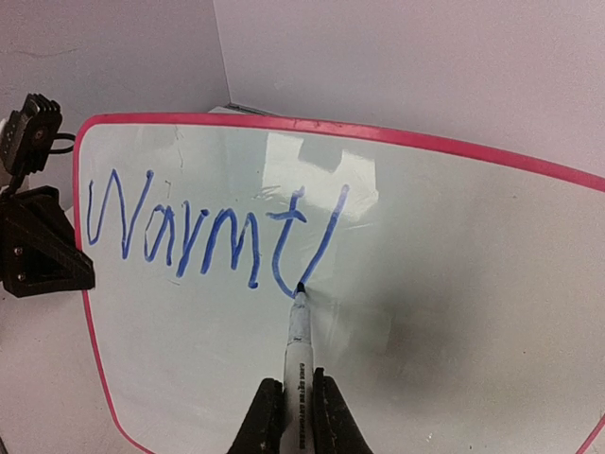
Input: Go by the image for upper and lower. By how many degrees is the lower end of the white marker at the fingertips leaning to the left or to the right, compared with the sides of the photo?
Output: To the left by 1°.
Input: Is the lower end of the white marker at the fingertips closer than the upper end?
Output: Yes.
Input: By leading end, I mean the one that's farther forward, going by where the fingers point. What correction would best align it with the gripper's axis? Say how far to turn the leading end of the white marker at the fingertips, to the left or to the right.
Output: Turn it to the left by 2°.
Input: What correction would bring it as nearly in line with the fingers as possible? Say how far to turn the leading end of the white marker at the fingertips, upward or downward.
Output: Turn it upward by 11°.
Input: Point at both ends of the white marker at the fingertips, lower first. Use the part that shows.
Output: (297, 453) and (301, 283)
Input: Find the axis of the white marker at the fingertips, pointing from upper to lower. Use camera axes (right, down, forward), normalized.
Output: [0.00, 0.26, -0.97]
